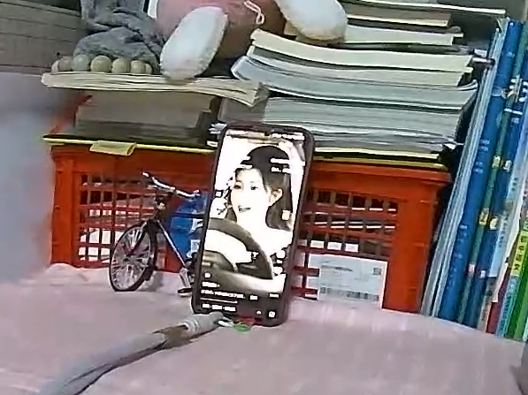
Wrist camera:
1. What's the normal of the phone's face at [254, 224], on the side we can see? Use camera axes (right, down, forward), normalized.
[-0.22, -0.17, -0.96]
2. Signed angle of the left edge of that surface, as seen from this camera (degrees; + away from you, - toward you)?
13
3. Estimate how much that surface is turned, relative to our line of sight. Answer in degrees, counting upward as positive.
8
